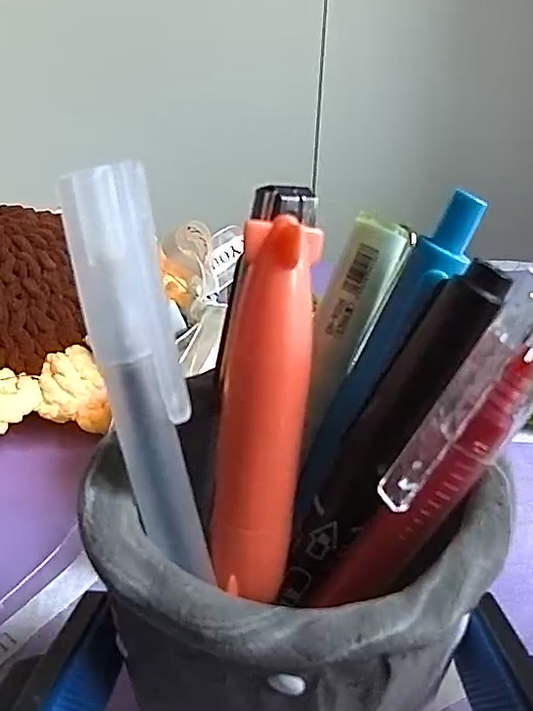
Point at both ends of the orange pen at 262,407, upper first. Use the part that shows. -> 282,215 and 245,601
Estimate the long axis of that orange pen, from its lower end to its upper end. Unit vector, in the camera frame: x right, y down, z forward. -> (0.09, -0.97, -0.24)
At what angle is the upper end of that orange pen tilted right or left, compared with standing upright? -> 4 degrees right
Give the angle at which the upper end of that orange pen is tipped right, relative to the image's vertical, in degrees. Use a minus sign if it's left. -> 6
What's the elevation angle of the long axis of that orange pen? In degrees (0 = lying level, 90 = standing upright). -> 76 degrees
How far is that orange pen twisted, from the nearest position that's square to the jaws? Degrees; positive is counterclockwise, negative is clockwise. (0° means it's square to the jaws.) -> -6
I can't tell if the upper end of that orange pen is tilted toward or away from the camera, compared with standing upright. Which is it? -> away from the camera
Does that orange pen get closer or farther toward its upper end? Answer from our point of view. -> closer
